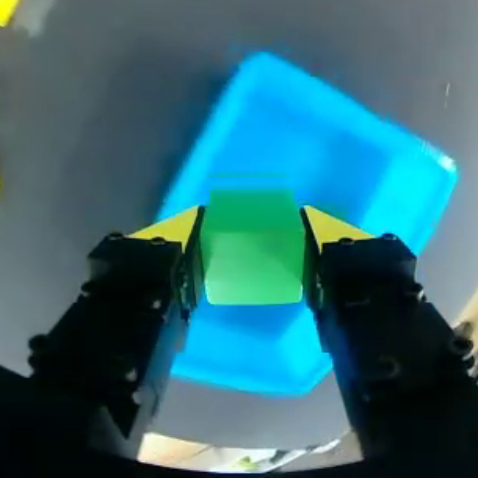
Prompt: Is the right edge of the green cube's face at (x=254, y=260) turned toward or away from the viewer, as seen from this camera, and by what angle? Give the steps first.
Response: Normal (right, down, forward): x=-0.09, y=0.51, z=-0.86
Result: 3° toward the viewer

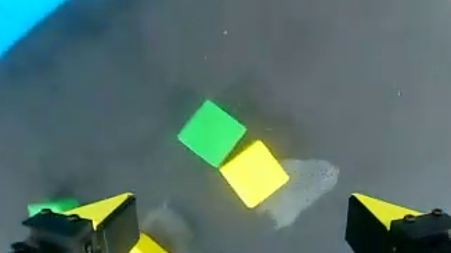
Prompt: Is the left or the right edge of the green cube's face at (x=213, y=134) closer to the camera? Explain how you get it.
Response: Normal (right, down, forward): x=-0.11, y=-0.04, z=-0.99
Result: The right edge

